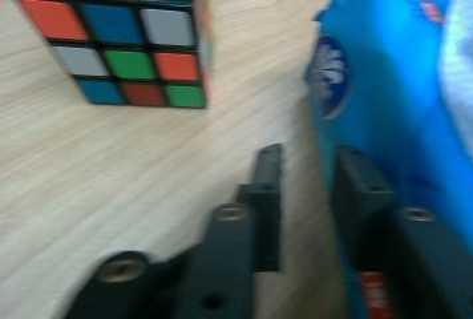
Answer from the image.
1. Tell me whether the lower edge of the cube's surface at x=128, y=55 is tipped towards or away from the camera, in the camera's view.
Away from the camera
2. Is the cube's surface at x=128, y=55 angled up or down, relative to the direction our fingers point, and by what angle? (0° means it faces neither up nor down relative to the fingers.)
Down by 44 degrees
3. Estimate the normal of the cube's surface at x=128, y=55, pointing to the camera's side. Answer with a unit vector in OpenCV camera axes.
[-0.02, 0.88, -0.47]
